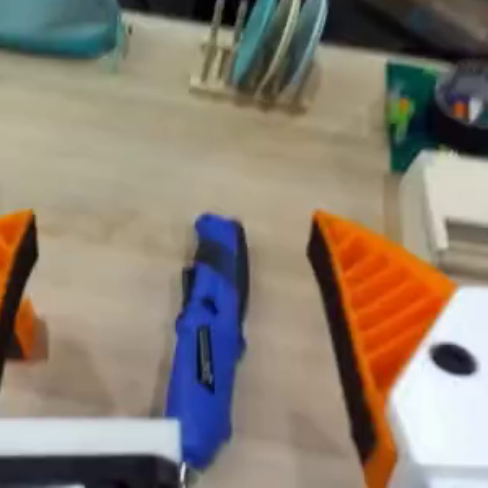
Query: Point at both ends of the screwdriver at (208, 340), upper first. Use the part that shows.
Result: (221, 215) and (194, 478)
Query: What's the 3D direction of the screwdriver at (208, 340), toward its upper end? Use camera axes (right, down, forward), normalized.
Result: (0.07, -0.84, 0.54)
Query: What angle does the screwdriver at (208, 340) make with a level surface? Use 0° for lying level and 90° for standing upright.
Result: 3°
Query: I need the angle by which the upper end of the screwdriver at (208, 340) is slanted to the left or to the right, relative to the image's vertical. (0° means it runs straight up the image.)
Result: 6° to the right
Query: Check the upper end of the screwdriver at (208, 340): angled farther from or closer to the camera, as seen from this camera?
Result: farther from the camera
